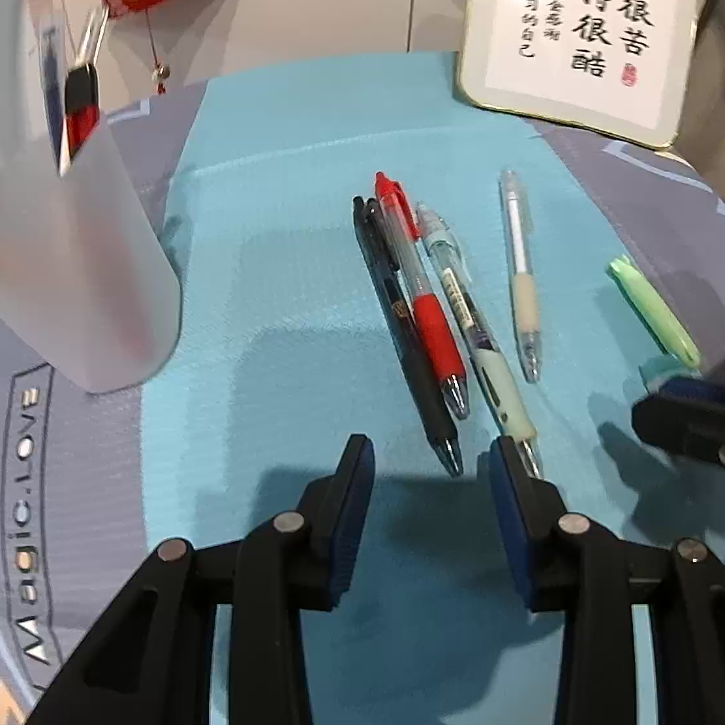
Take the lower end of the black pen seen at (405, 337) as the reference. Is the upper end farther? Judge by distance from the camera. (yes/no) Yes
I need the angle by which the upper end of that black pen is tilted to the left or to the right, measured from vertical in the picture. Left by 20 degrees
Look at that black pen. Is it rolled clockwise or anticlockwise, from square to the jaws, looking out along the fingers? Anticlockwise
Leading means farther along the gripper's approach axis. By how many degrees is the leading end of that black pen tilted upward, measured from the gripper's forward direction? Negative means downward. 46
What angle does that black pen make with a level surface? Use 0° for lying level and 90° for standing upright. 1 degree
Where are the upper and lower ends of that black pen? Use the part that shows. (356, 196) and (457, 476)
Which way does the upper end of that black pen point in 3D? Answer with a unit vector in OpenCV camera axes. x=-0.24, y=-0.85, z=0.47
